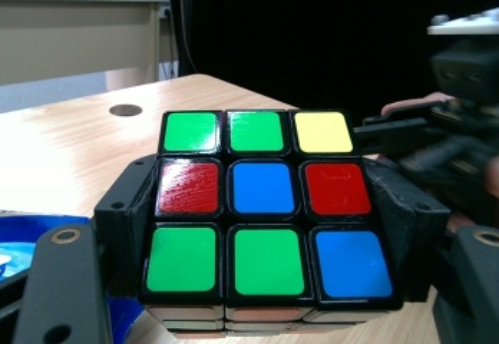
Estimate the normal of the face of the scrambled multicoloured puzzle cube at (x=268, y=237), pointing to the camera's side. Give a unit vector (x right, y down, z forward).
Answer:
(0.05, -0.51, -0.86)
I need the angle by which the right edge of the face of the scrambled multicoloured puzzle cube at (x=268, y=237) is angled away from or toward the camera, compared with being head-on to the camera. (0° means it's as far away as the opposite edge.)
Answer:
7 degrees away.
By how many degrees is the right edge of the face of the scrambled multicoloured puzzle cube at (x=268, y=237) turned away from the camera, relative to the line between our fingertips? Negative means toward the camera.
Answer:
-1
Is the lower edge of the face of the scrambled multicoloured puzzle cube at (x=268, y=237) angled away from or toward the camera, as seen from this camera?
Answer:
Toward.
